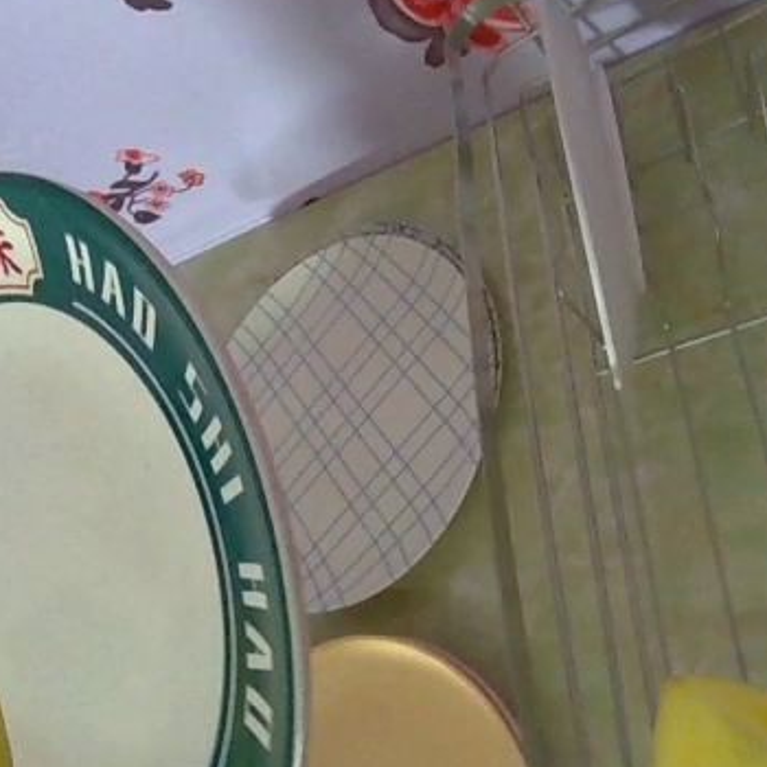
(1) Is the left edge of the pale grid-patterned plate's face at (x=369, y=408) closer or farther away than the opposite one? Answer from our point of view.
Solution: Farther away
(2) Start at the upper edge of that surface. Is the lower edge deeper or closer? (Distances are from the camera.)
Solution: Closer
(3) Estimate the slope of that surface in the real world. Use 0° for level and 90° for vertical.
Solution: 1 degree
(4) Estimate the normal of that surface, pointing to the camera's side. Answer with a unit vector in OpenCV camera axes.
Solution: [-0.62, -0.30, -0.72]
